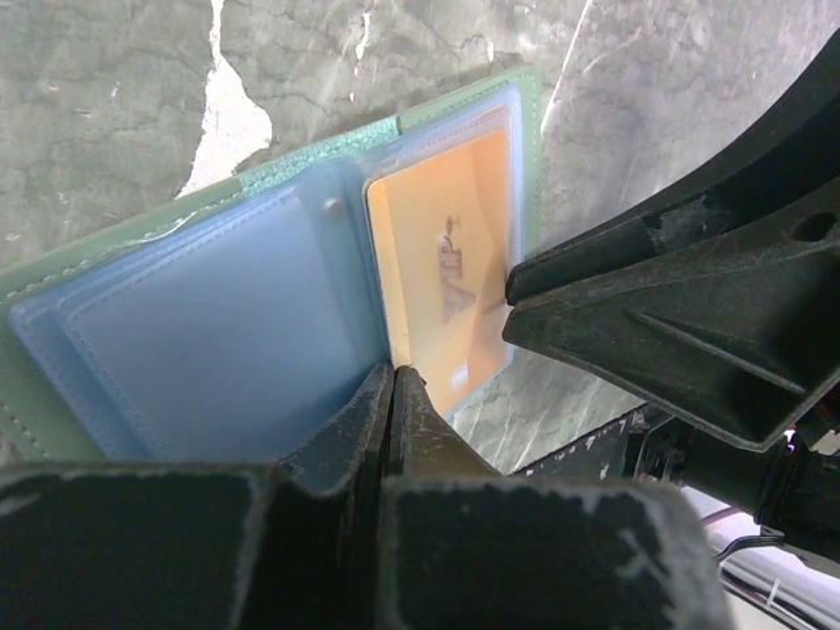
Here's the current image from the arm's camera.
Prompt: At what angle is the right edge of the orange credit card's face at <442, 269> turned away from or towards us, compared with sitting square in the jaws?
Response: away from us by 46°

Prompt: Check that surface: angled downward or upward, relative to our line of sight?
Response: downward

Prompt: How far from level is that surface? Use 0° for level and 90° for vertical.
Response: 2°

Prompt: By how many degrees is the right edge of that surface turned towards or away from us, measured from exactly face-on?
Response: away from us by 49°

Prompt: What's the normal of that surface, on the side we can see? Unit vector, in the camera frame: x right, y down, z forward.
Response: (0.71, 0.28, -0.65)

